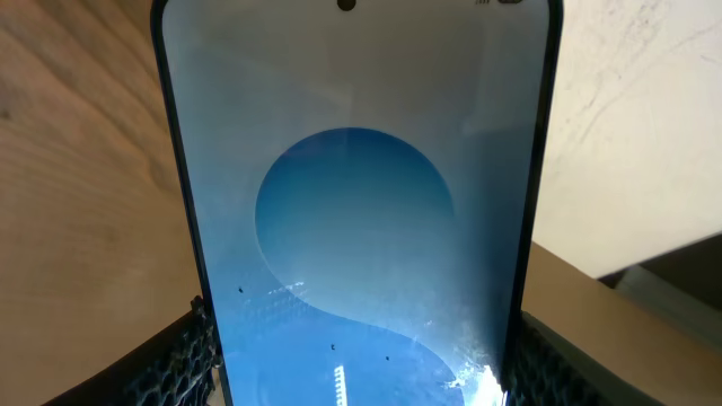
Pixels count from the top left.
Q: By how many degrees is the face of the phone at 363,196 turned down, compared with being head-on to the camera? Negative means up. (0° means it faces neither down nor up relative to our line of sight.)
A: 17
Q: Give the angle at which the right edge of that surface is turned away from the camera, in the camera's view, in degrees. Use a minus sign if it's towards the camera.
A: -4
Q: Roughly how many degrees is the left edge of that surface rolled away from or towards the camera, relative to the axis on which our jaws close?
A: 4 degrees away.
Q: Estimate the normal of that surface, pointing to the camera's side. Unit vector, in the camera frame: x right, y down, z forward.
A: [-0.07, 0.31, -0.95]
